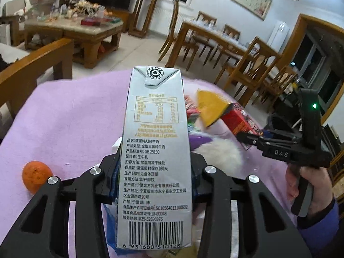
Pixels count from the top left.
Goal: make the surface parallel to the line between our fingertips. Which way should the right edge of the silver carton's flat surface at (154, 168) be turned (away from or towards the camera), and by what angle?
Turn it towards the camera by 2 degrees.
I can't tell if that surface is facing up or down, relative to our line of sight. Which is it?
Up.
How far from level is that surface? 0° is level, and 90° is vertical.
18 degrees.
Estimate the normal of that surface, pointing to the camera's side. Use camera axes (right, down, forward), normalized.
(0.16, -0.44, -0.88)
